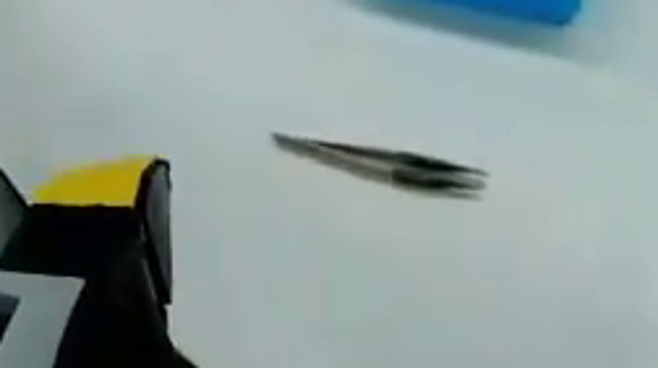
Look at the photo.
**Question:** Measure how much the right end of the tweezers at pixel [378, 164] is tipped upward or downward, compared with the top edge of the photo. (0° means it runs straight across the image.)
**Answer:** down by 12 degrees

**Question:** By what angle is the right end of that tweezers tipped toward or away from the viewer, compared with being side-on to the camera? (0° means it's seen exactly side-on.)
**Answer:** toward by 18 degrees

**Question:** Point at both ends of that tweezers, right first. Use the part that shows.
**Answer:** [484, 184] and [274, 138]

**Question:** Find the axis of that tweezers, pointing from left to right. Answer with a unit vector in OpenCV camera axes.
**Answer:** x=0.90, y=0.23, z=-0.37

